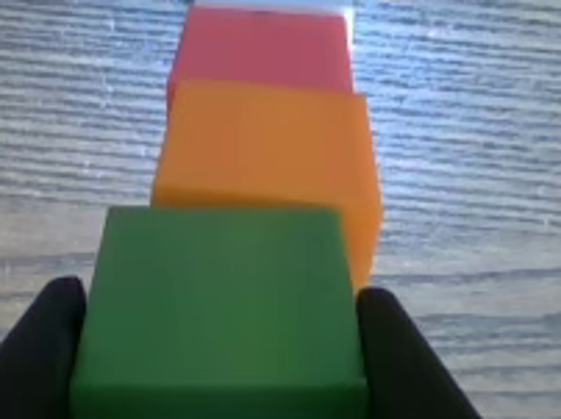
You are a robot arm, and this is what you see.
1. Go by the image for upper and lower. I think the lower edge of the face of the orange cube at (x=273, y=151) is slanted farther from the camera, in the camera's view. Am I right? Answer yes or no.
No
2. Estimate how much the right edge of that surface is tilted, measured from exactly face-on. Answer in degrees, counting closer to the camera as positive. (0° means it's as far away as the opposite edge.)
-4
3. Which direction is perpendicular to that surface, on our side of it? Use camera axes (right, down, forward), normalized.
x=0.06, y=-0.68, z=-0.74
